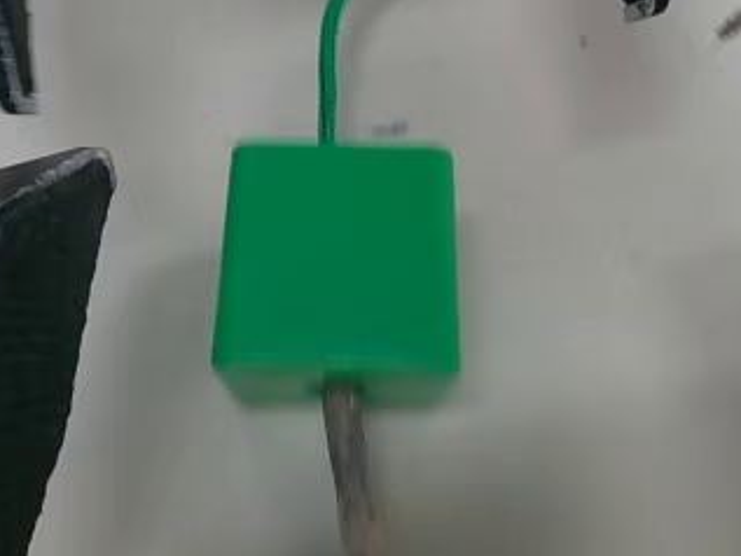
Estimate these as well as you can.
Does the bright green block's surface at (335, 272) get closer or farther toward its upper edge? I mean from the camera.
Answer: farther
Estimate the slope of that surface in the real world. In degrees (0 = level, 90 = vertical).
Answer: 3°
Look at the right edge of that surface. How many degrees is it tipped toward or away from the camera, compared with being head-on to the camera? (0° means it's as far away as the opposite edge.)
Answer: 0°
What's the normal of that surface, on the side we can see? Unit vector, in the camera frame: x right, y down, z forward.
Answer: x=0.04, y=-0.26, z=-0.97
